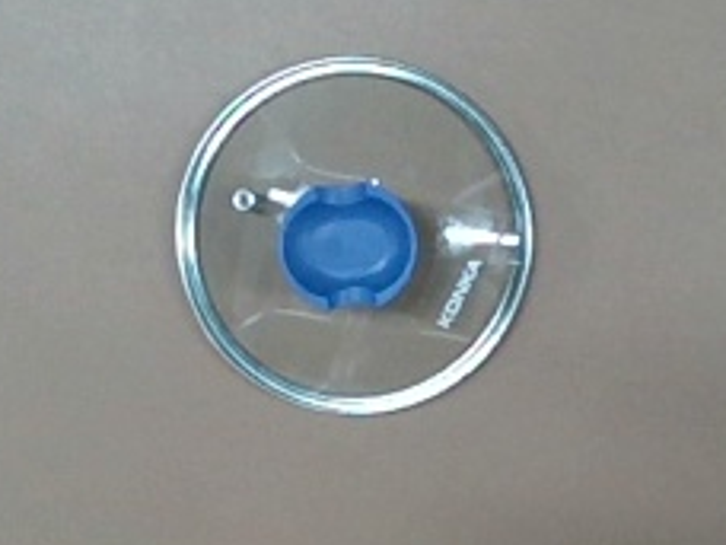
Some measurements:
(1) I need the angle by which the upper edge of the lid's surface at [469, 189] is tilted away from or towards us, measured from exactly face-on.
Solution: towards by 1°
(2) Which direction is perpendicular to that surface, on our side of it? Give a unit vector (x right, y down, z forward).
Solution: [-0.07, 0.08, -0.99]
